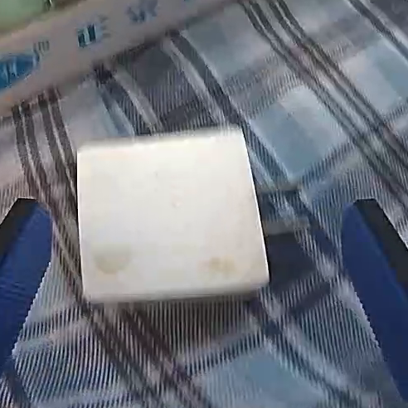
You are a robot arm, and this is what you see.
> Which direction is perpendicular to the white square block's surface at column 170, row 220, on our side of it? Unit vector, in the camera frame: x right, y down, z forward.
[0.02, -0.31, -0.95]
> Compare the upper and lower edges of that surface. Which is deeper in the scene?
upper
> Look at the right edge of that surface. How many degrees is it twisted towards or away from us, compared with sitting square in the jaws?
0 degrees
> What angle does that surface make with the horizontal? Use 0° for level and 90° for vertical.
0 degrees
